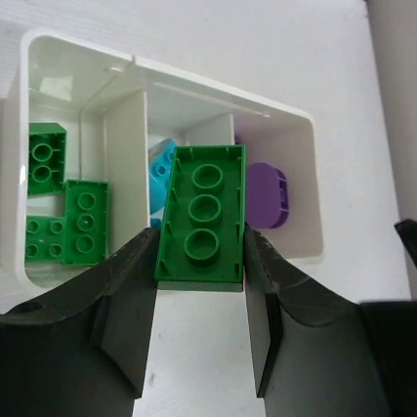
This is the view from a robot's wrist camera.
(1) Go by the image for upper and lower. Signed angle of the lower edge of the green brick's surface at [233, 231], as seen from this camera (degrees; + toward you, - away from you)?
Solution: 36
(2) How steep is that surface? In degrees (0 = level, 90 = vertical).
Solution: 54°.
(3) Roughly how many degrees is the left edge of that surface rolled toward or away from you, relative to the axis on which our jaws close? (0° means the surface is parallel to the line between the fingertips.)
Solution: Away from me by 3°.
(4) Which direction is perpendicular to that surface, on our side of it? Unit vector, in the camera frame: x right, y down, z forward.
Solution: (-0.08, -0.64, -0.77)
